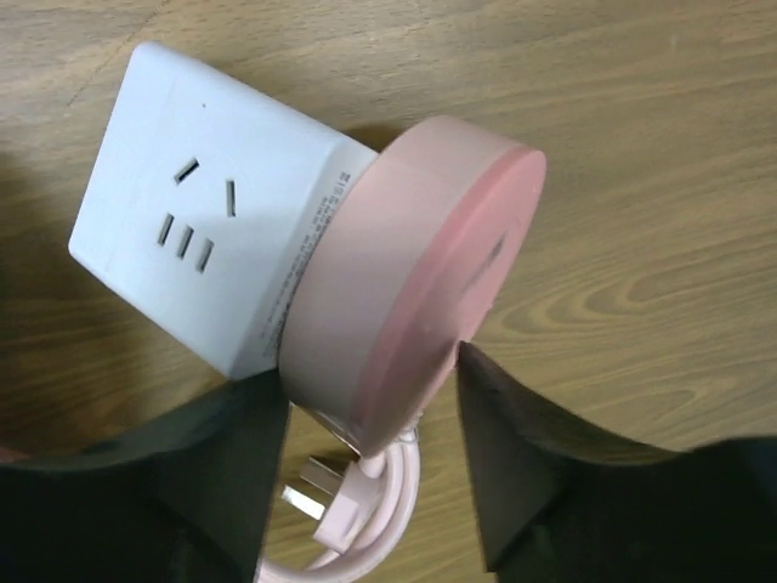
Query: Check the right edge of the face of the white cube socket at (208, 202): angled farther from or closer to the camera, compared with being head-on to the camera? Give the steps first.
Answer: Normal (right, down, forward): (-0.32, 0.07, -0.94)
Result: Closer.
